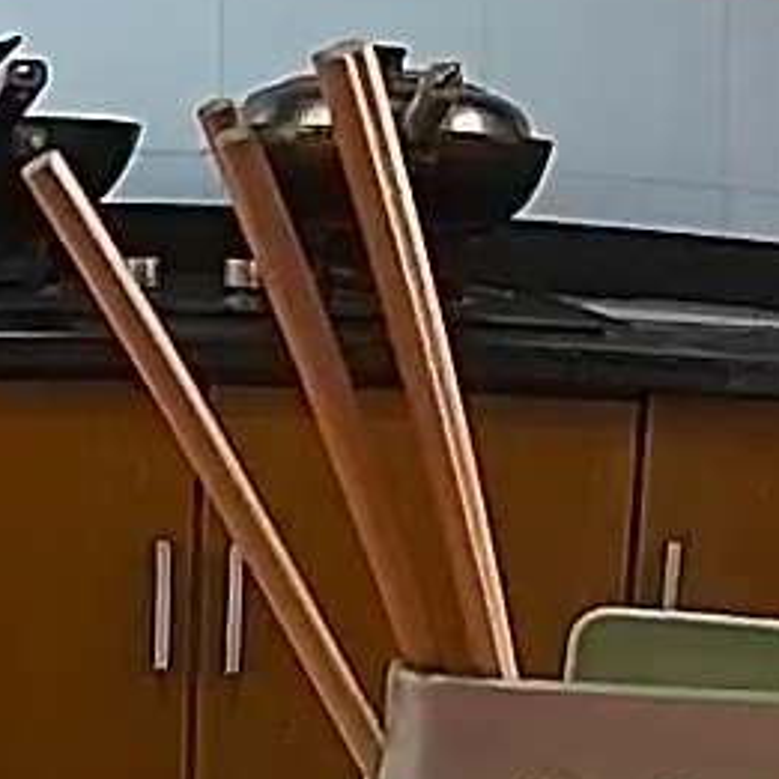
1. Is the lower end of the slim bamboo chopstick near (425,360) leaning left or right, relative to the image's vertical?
right
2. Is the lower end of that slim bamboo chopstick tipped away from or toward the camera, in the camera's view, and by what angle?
21 deg away
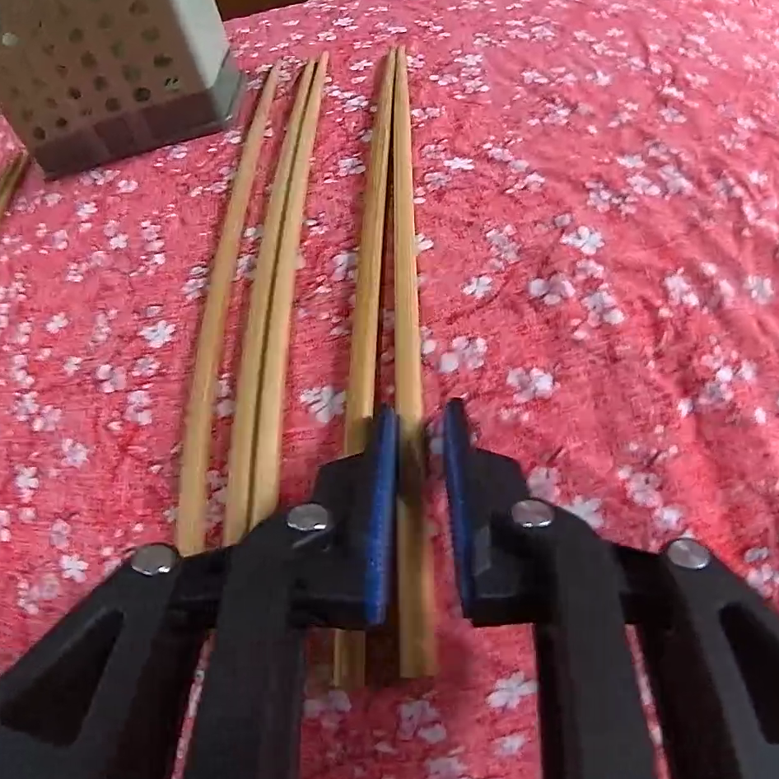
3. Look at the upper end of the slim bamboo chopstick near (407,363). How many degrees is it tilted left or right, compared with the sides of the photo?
2 deg left
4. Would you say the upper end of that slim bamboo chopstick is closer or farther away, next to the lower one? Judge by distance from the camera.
farther away
